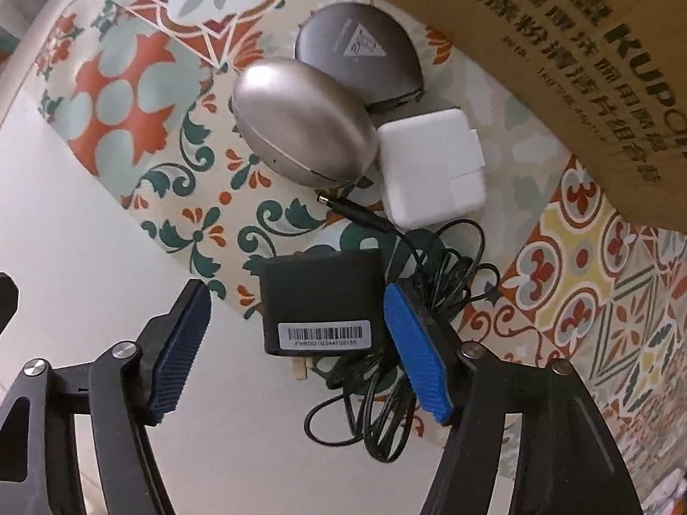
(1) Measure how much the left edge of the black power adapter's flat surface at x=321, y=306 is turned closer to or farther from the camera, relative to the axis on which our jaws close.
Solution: Farther from the camera by 16°
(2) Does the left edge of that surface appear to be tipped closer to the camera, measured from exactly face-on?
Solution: Nope
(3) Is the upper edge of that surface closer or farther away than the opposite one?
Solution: Closer
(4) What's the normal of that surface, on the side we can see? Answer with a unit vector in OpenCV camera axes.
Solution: [-0.13, 0.10, -0.99]
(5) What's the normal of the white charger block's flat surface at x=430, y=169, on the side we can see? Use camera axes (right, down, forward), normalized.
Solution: [0.02, 0.19, -0.98]
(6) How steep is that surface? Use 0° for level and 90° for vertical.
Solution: 2°
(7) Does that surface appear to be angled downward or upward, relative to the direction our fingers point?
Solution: Upward
